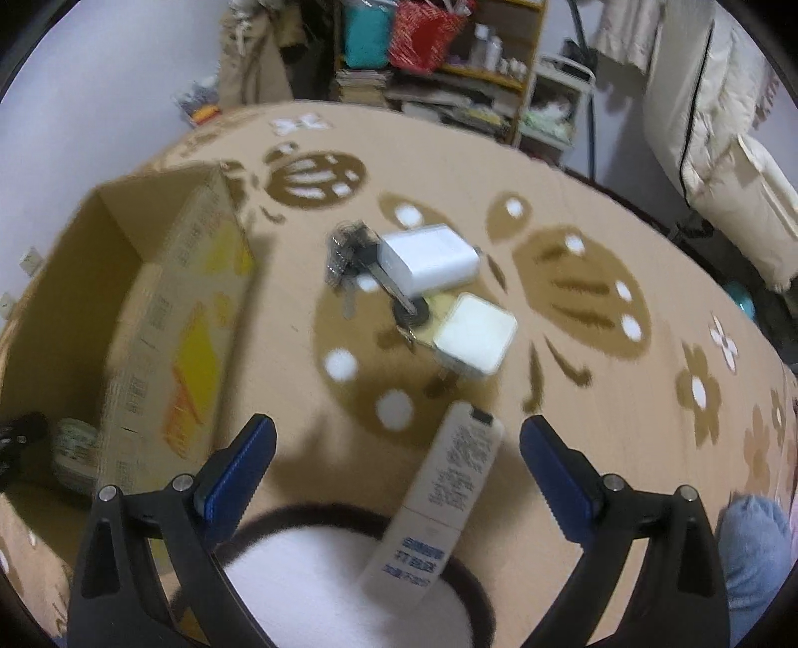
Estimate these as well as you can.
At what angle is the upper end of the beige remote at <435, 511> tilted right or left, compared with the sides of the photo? 27 degrees right
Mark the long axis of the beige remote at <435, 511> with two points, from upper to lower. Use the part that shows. <482, 409> and <379, 607>
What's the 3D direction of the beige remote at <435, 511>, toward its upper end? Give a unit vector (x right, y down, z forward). (0.45, -0.74, 0.49)
